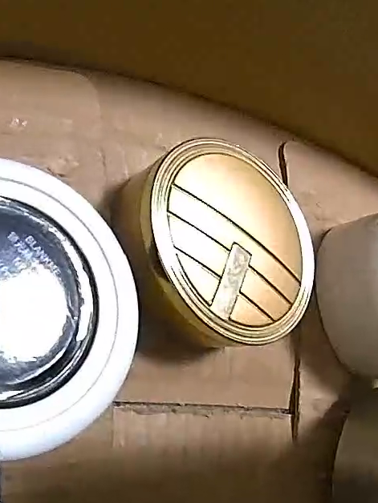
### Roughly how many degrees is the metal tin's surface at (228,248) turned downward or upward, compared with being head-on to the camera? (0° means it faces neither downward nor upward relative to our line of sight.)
16° up.

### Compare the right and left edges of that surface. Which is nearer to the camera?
Left.

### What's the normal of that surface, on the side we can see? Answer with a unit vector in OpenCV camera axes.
x=0.55, y=-0.22, z=-0.81

